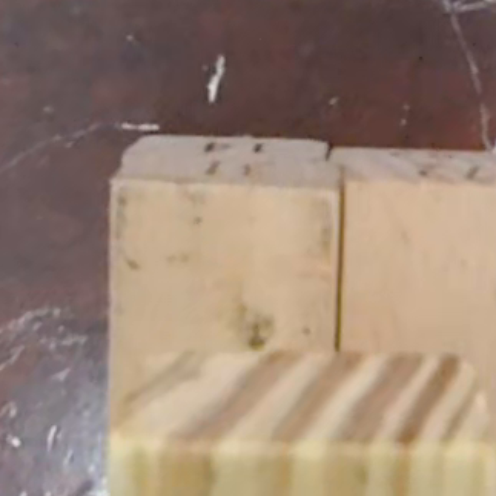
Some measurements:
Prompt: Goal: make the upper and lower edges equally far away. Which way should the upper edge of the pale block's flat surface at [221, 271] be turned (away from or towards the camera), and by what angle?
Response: Turn it away from the camera by 16 deg.

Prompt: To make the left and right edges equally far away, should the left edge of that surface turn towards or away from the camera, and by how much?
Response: Turn it towards the camera by 8 deg.

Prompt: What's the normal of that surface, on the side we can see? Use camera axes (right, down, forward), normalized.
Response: x=-0.11, y=0.25, z=-0.96

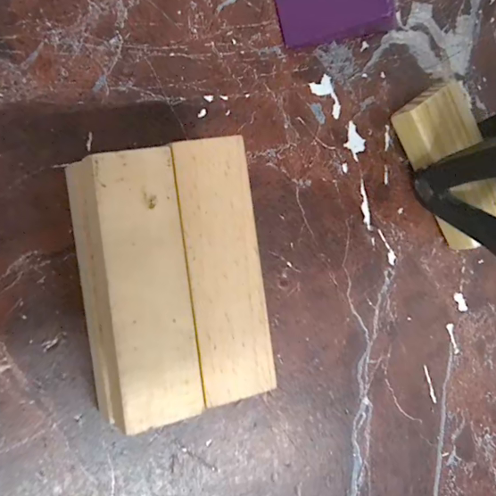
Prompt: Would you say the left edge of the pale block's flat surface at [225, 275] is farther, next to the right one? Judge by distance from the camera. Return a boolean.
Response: False

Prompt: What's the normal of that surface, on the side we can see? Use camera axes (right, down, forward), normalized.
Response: x=0.46, y=0.01, z=-0.89

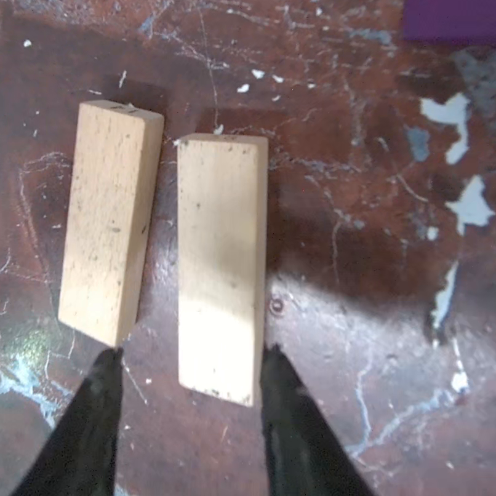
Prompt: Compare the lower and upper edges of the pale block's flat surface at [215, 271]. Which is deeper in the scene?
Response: Lower.

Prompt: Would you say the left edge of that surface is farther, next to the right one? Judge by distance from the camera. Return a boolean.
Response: True

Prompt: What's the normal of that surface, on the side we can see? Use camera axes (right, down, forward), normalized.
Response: x=-0.23, y=0.37, z=-0.90

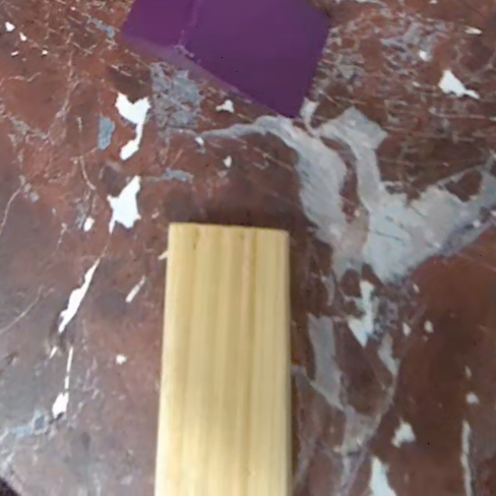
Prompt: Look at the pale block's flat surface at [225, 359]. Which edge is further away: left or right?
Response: Left.

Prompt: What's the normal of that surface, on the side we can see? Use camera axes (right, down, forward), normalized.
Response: x=-0.14, y=0.00, z=-0.99

